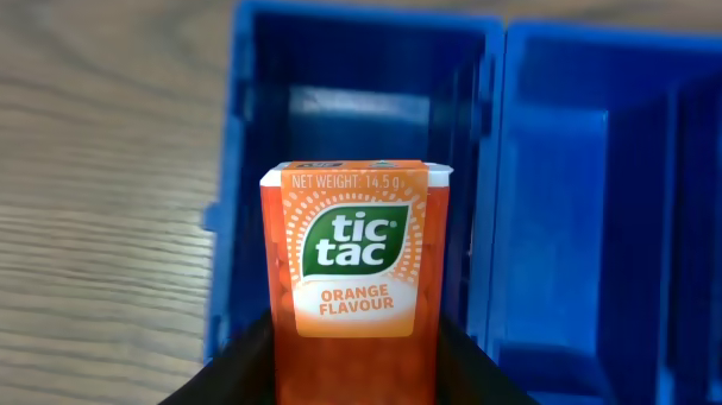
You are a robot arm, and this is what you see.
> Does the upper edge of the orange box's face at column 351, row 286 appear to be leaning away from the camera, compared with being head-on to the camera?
no
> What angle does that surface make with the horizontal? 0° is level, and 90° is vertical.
11 degrees
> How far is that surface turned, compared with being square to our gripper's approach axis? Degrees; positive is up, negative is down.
20
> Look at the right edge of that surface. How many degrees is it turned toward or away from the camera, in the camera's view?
1 degree toward
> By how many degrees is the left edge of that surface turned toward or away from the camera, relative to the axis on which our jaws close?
2 degrees toward
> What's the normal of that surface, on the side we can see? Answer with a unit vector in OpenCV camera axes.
[0.00, 0.15, -0.99]
